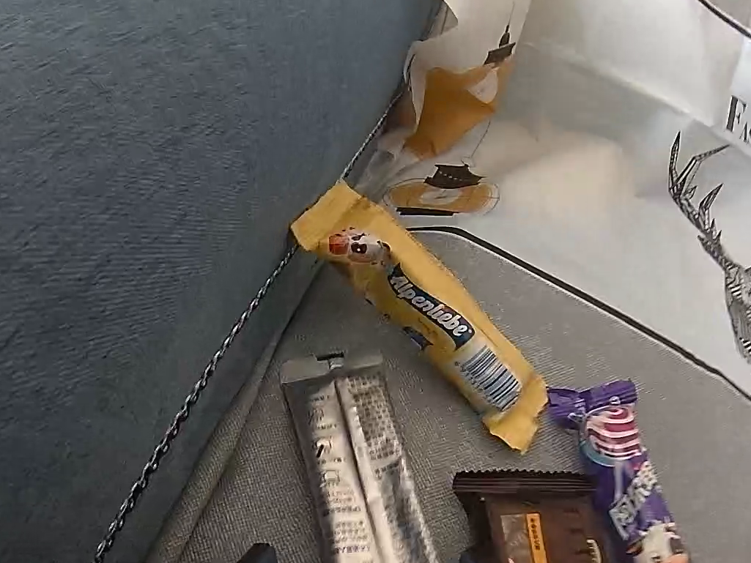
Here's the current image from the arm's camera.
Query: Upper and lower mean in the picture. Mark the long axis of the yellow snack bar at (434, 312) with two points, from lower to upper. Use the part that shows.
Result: (543, 434) and (320, 196)
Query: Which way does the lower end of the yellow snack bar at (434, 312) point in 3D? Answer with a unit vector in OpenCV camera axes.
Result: [0.69, 0.72, 0.01]
